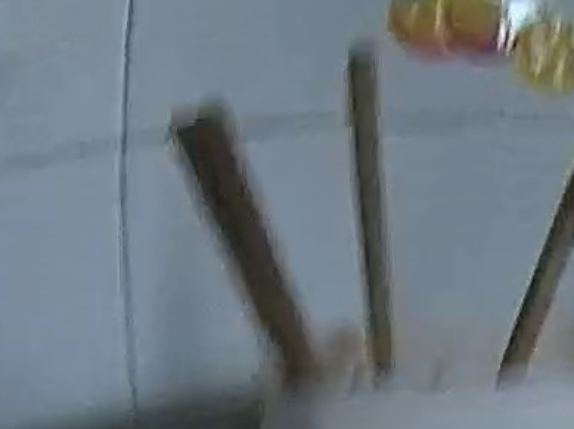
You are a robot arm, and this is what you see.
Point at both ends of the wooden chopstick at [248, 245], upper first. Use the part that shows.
[194, 110] and [307, 382]
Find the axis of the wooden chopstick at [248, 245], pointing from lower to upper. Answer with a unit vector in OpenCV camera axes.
(-0.31, -0.80, -0.51)
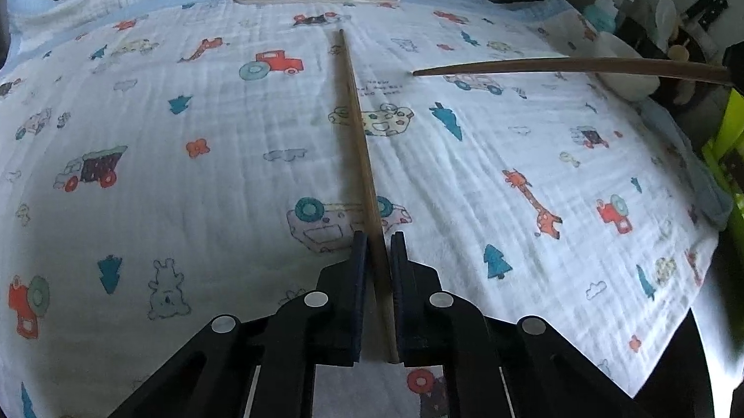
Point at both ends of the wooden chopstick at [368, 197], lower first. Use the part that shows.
[396, 363] and [343, 29]
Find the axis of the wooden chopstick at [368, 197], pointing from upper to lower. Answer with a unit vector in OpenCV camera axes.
(0.14, 0.87, -0.48)
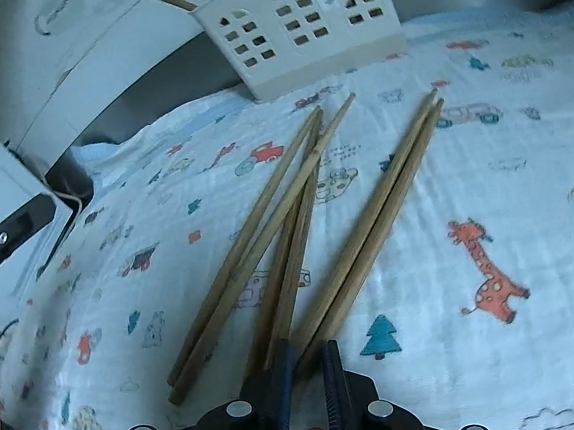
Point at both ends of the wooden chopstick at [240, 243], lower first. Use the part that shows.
[171, 385] and [319, 106]
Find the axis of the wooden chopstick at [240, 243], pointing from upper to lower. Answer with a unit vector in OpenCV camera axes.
(-0.38, 0.76, -0.53)
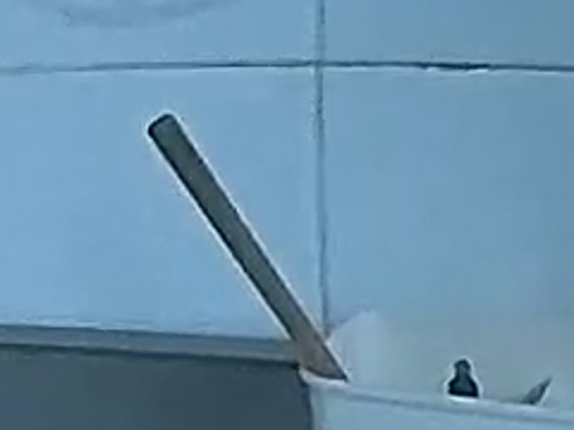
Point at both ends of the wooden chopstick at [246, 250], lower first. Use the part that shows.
[337, 384] and [157, 116]
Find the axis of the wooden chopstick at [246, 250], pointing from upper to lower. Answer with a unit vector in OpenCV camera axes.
(0.51, 0.77, 0.38)
